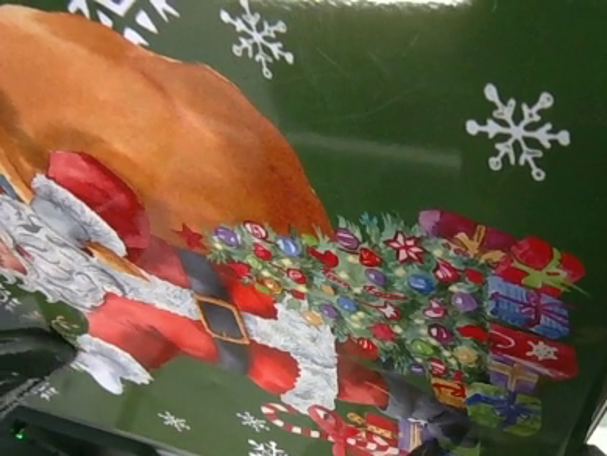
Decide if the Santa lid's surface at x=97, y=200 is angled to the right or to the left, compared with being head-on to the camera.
Left.
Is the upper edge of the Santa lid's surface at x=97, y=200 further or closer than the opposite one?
Closer.
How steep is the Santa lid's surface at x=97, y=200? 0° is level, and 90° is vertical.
1 degree.
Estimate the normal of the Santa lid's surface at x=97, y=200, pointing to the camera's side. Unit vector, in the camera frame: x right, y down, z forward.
x=-0.47, y=0.62, z=-0.62
